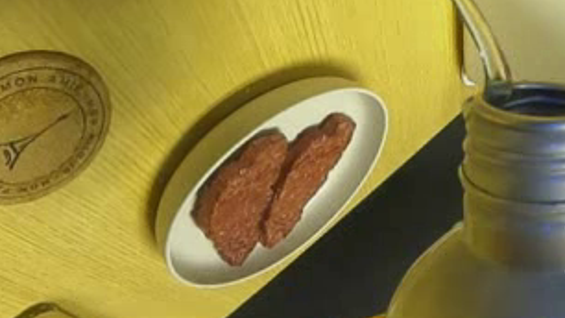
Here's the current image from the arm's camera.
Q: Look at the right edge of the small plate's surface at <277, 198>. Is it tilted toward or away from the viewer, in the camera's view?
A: Away.
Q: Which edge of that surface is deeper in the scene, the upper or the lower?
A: Lower.
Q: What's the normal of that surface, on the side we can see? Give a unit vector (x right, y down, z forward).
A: x=0.66, y=0.58, z=-0.48
